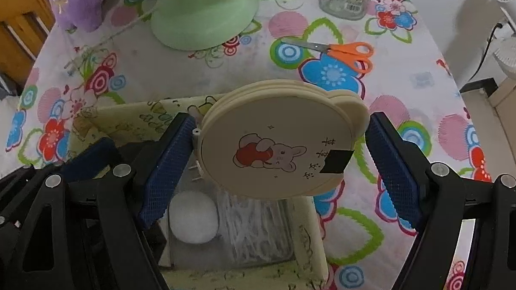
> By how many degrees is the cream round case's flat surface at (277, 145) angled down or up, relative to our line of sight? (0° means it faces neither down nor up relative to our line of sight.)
42° down
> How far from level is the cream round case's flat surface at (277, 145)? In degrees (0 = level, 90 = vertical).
61°
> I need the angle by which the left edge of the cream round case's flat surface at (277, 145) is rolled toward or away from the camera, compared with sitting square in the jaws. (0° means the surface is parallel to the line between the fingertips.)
6° toward
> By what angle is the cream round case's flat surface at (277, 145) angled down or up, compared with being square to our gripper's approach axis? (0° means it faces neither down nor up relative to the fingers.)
6° down
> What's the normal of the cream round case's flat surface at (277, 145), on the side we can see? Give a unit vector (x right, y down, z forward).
(0.04, 0.67, -0.74)
